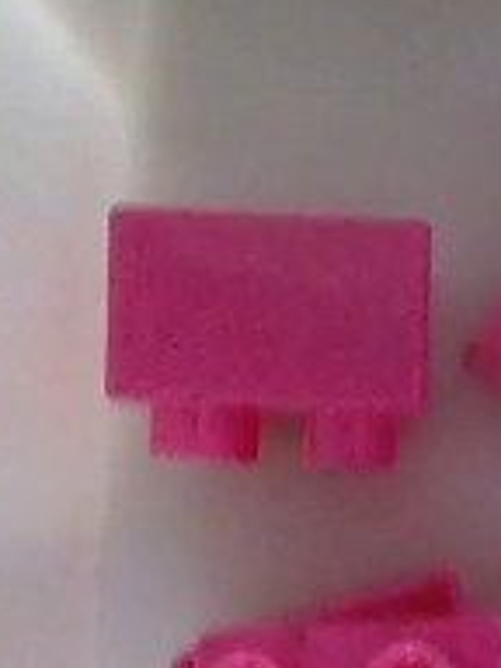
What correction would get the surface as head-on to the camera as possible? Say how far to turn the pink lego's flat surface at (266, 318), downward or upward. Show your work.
Normal (right, down, forward): (-0.13, -0.13, -0.98)
Result: Turn it 8° down.
